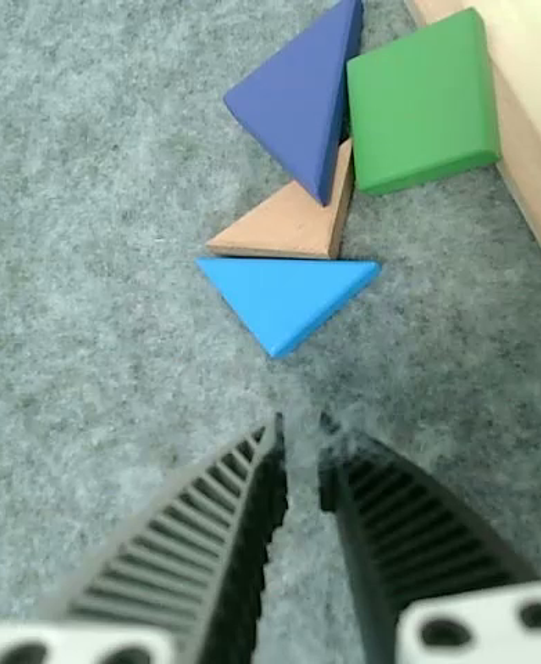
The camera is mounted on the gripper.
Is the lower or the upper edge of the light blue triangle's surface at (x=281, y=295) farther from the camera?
upper
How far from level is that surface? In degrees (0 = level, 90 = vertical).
2°
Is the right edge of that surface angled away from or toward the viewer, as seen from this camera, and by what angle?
20° toward
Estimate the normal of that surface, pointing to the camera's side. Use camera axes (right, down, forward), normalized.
(-0.35, -0.19, -0.92)
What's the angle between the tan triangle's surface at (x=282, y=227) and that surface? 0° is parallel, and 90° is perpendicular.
11°
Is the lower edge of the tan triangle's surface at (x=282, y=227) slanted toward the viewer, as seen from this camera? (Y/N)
Y
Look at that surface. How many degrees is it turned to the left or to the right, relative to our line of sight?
29° left
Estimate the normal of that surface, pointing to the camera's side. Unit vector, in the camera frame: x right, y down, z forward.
(-0.45, -0.34, -0.83)
